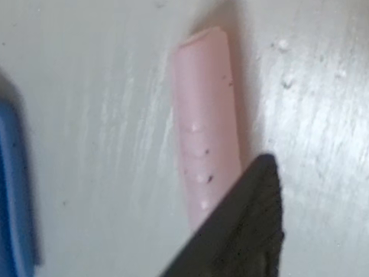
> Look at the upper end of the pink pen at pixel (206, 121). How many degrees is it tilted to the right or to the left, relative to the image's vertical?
left by 4°
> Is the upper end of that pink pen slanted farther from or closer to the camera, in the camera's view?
closer
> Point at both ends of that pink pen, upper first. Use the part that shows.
(200, 29) and (212, 224)
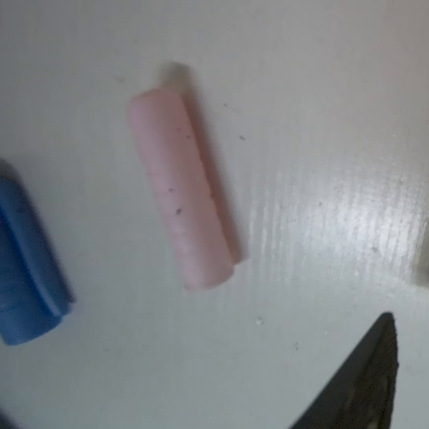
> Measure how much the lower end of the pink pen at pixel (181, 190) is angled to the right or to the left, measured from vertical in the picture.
right by 17°
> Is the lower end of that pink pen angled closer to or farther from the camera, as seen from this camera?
farther
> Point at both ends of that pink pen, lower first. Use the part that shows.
(211, 287) and (150, 88)
